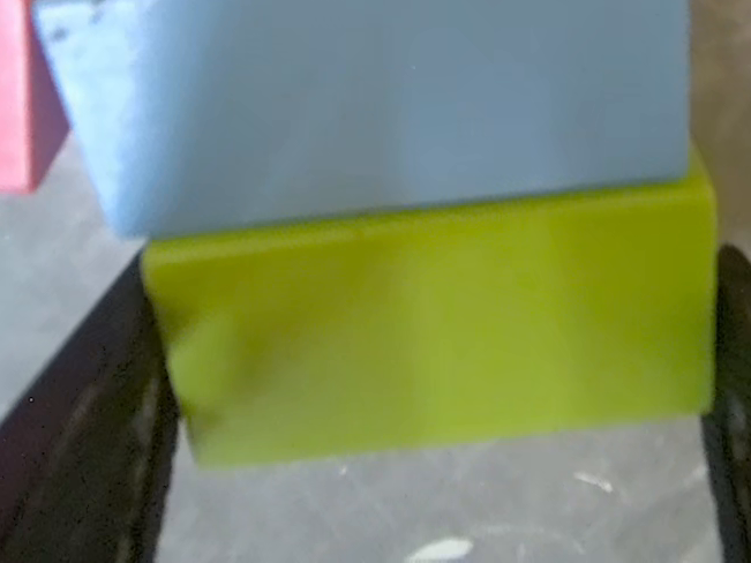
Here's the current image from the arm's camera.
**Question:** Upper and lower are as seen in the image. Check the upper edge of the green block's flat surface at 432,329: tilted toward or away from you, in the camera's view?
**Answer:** Toward me.

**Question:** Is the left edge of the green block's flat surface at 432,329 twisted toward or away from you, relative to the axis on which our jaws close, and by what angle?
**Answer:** 0°.

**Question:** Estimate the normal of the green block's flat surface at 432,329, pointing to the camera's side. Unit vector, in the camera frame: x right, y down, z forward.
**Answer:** x=-0.05, y=0.72, z=-0.69

